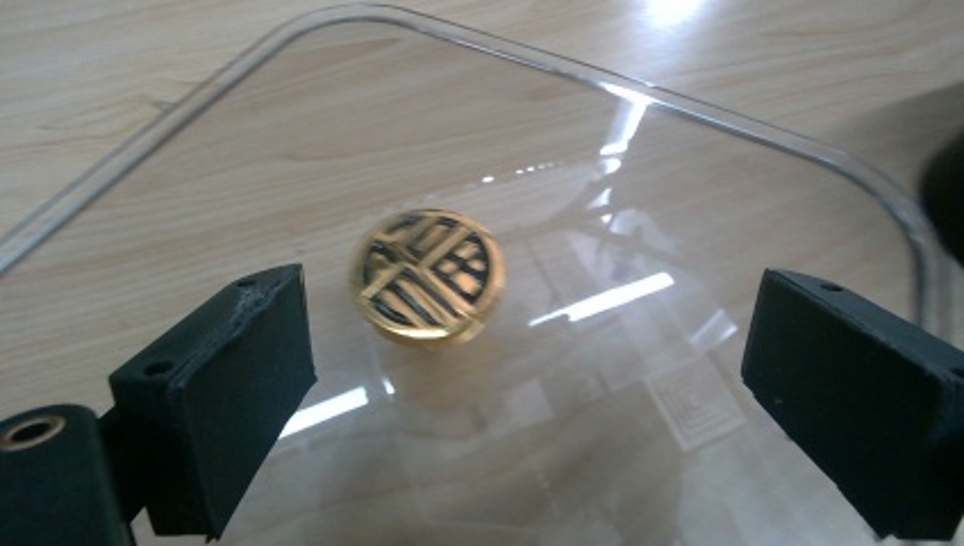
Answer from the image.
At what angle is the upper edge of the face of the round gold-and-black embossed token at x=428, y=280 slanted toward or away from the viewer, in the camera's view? 30 deg away.
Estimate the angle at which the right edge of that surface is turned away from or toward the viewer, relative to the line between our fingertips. 2 deg away.
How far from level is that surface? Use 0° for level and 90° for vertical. 2 deg.
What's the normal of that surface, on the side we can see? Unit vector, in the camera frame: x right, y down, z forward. x=0.03, y=-0.51, z=-0.86
